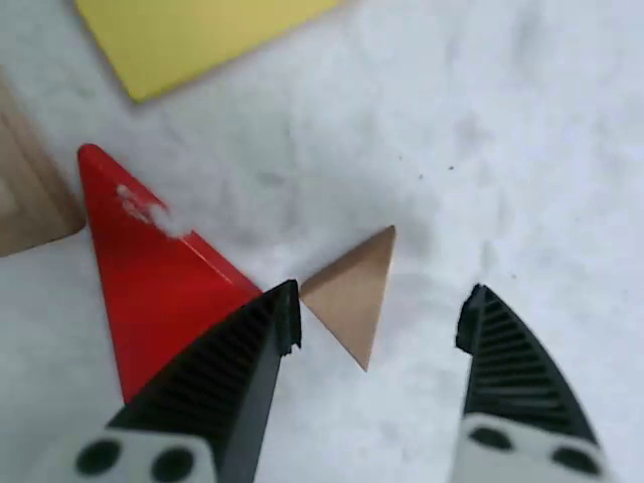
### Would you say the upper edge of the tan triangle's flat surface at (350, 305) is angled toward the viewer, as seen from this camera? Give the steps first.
Normal (right, down, forward): [-0.01, 0.34, -0.94]
Result: yes

